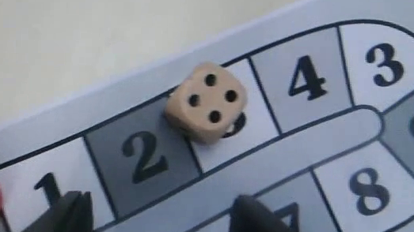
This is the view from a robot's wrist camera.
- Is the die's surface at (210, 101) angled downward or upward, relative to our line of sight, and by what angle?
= upward by 12 deg
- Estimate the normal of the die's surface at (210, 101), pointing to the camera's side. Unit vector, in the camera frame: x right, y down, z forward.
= (0.16, -0.17, -0.97)
